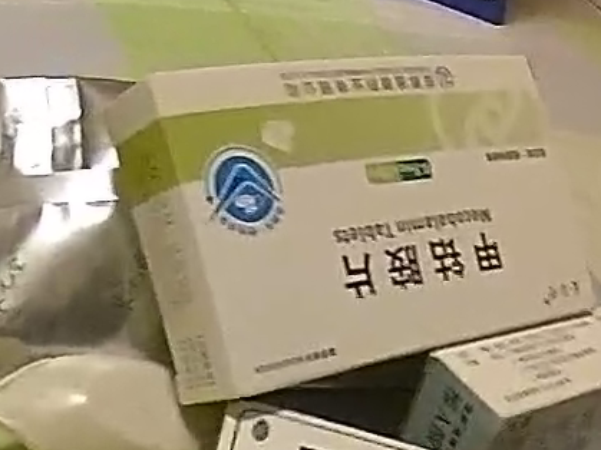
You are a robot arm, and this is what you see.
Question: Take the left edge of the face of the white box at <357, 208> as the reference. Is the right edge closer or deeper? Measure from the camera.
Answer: deeper

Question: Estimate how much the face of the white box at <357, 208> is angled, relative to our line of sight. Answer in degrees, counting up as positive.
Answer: 17

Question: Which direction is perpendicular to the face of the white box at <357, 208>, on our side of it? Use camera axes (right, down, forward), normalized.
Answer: [0.55, -0.23, -0.80]

